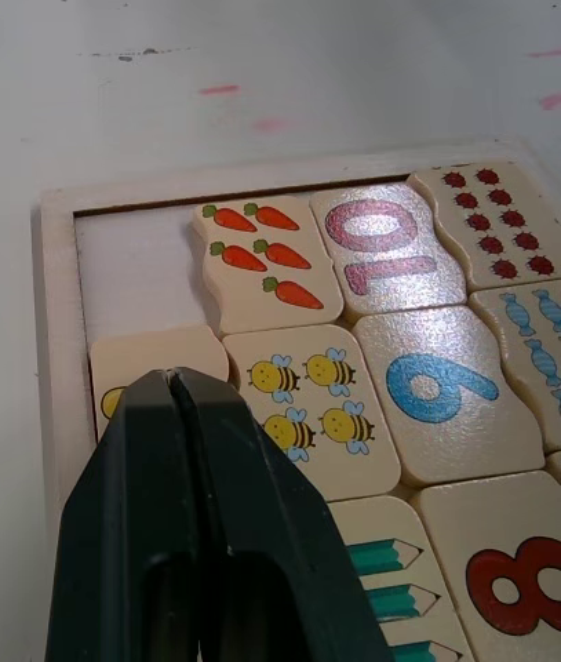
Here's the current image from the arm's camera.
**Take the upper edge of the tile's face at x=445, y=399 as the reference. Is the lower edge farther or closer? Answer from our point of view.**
Closer.

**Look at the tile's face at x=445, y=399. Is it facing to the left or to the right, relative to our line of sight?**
Right.

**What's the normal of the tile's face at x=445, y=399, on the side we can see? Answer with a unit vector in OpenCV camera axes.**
(0.22, -0.47, -0.86)

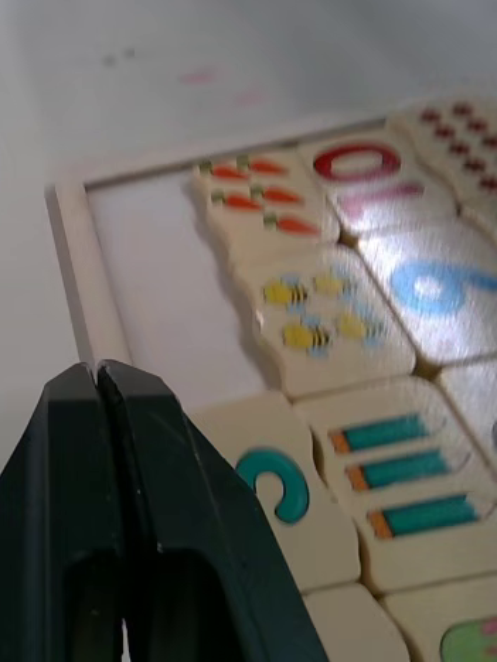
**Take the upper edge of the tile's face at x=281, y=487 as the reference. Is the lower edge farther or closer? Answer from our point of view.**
Closer.

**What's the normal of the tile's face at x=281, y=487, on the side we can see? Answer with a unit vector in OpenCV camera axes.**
(0.14, -0.54, -0.83)

